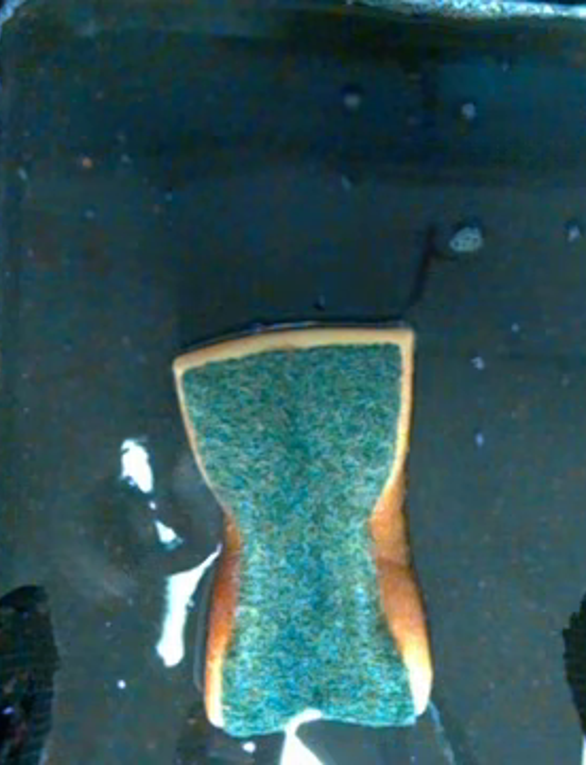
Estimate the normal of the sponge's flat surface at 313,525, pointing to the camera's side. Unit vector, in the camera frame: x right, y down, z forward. [-0.04, 0.08, -1.00]
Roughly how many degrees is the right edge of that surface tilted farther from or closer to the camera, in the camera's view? 1 degree closer
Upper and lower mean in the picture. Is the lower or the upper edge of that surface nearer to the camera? Upper
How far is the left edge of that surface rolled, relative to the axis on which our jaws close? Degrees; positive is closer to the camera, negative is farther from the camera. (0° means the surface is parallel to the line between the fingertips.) -1
